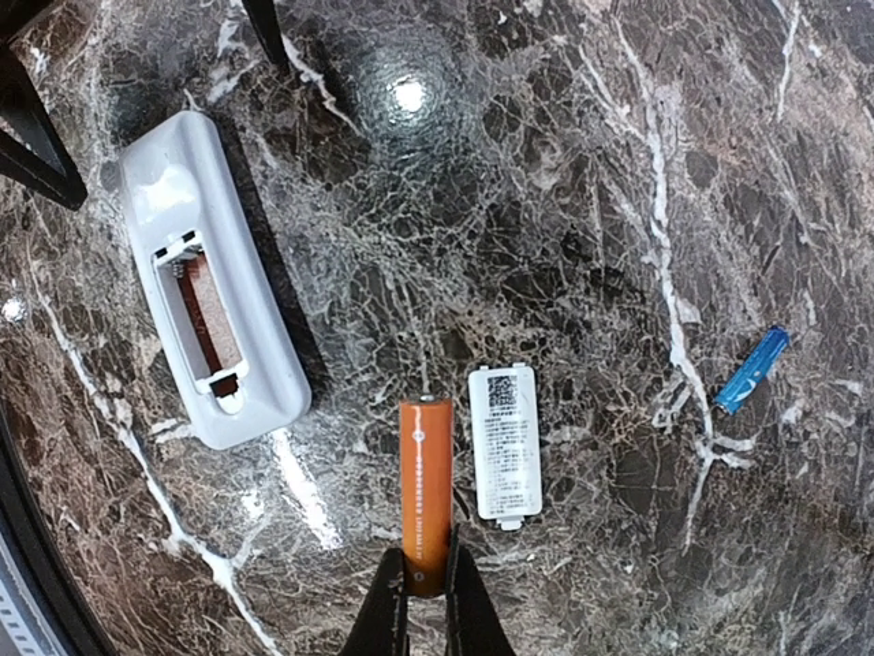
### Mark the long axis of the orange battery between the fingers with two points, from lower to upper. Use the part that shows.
x=424, y=596 and x=428, y=395

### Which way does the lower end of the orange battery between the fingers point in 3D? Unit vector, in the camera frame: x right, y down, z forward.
(-0.01, 1.00, -0.01)

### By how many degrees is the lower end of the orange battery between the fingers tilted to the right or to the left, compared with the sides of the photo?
1 degree left.

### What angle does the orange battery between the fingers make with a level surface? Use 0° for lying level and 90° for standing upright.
3 degrees.

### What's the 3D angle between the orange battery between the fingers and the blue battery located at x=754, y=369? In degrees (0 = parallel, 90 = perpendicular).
45 degrees.

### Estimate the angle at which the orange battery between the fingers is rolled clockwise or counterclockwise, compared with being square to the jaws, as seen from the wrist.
1 degree CW.

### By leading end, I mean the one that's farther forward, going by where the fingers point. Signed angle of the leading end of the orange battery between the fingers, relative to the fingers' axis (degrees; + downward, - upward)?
-64

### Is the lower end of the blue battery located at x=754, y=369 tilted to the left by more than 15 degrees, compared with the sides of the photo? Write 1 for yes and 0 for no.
1

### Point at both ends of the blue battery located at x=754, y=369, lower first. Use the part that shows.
x=722, y=408 and x=784, y=330

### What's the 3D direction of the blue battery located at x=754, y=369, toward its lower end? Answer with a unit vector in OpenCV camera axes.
(-0.71, 0.70, 0.07)

